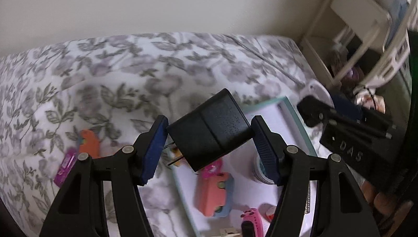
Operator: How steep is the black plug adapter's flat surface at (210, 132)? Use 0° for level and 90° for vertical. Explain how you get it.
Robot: Normal (right, down, forward): x=0.11, y=0.02, z=-0.99
Up: x=0.17, y=-0.39, z=-0.91
Result: 25°
